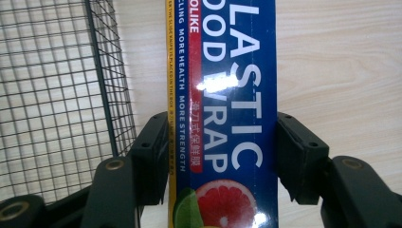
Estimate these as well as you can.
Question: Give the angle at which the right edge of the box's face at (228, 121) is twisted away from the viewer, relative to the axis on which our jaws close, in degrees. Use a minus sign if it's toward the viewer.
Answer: 9

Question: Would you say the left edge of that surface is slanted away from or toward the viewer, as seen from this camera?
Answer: Toward

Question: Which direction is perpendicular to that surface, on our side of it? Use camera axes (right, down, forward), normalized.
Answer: (0.16, -0.09, -0.98)

